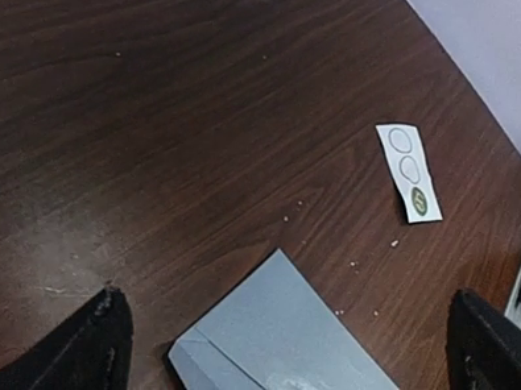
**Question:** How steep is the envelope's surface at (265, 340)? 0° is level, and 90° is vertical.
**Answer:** 0°

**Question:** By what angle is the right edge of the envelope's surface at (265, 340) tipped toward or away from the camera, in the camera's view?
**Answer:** 30° away

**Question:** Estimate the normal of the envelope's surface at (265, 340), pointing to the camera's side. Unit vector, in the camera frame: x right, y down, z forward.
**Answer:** x=0.49, y=-0.33, z=-0.81

